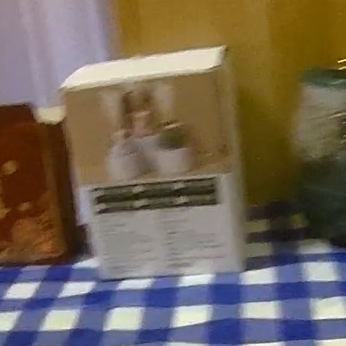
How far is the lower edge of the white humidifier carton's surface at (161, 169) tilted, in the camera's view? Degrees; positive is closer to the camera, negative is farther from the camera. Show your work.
Normal (right, down, forward): x=-0.15, y=0.32, z=-0.94
Result: -18
